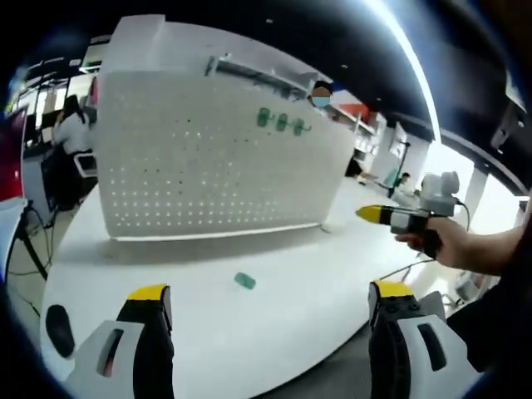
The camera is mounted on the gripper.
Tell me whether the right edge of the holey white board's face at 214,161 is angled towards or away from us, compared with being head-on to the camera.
Away
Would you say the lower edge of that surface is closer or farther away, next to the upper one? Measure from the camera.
Farther away
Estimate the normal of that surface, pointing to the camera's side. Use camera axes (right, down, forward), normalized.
(0.47, 0.47, -0.75)
